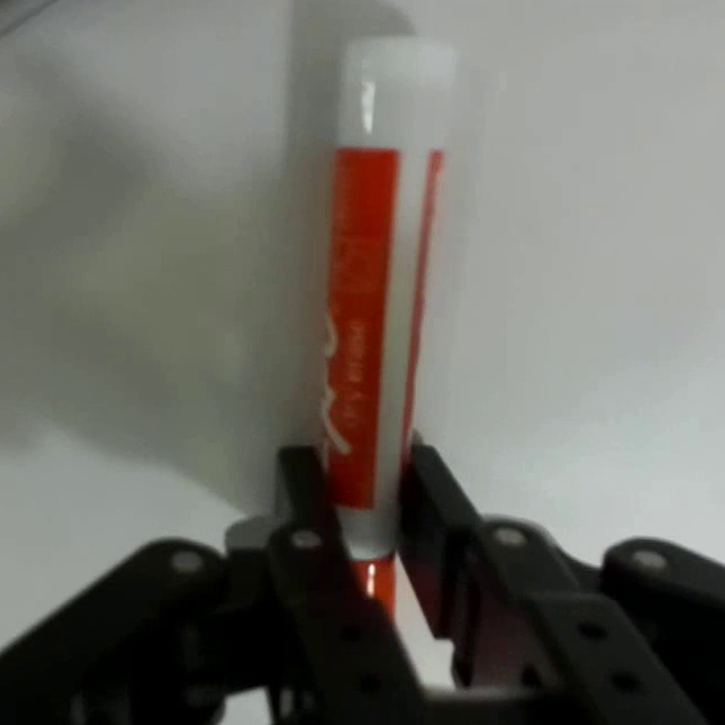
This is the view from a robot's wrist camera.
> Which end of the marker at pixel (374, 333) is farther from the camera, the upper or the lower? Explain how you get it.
Ends: upper (394, 38); lower (355, 607)
Axis, lower to upper (right, down, forward): x=0.06, y=-0.97, z=-0.25
Result: Lower
